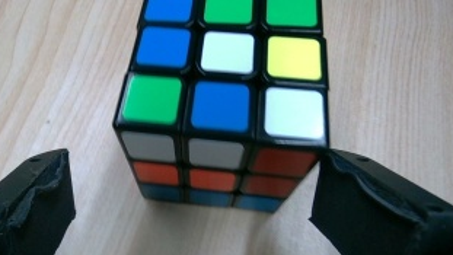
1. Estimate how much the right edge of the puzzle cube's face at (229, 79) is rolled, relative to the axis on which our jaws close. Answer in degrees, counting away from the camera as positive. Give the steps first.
Normal (right, down, forward): (0.10, -0.44, -0.89)
Line between the fingertips: (0.99, 0.01, 0.17)
Result: -4
